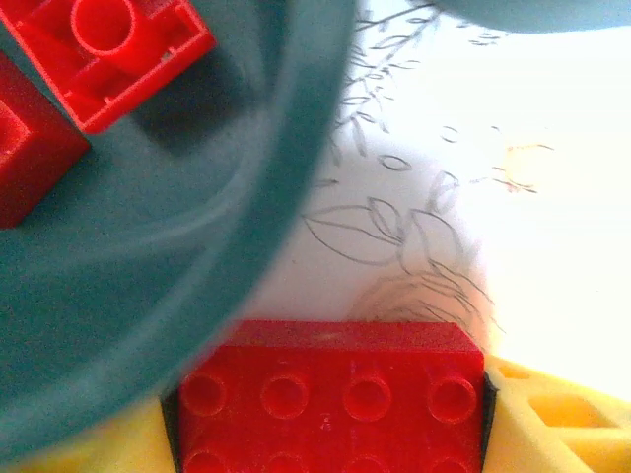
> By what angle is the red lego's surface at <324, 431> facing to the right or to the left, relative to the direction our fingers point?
0°
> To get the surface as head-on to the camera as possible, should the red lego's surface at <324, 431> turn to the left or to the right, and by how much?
0°
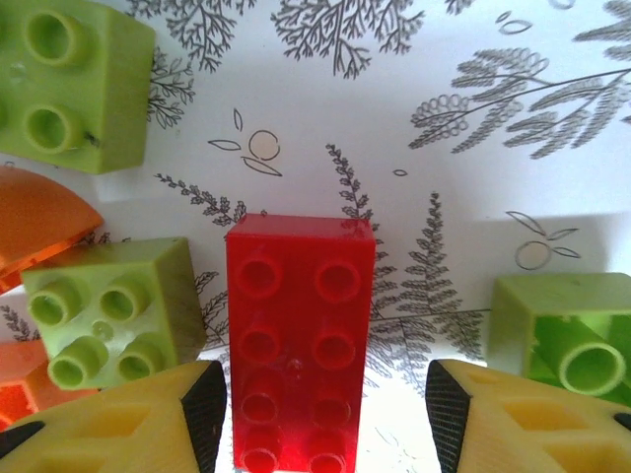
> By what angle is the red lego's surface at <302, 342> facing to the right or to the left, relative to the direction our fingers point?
1° to the left
